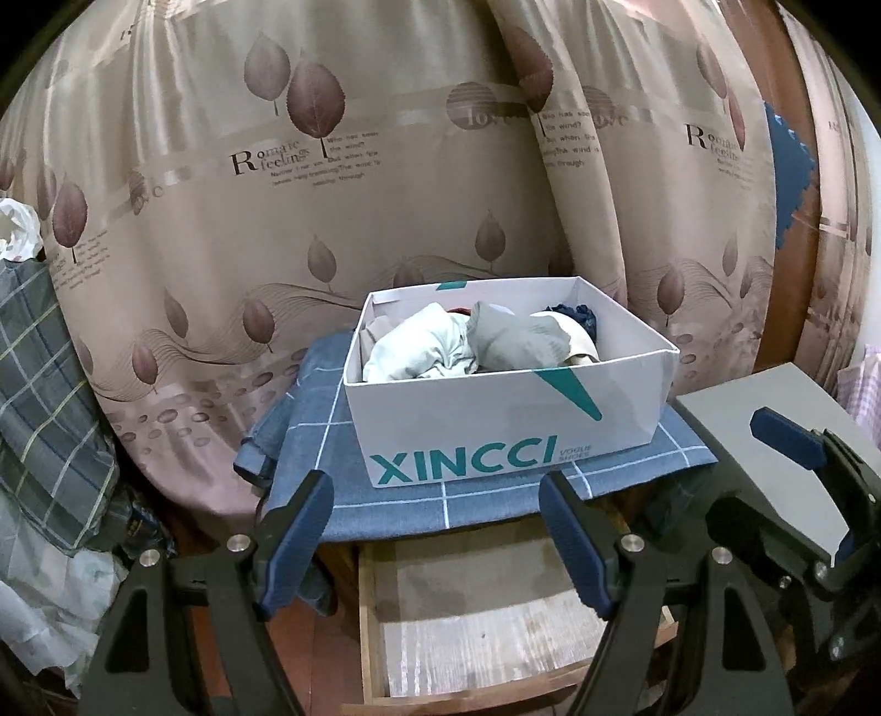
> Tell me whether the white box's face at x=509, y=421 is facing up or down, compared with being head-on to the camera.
down
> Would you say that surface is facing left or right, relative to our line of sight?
right
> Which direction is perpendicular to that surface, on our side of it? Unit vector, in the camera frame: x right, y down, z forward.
x=0.08, y=0.51, z=-0.86
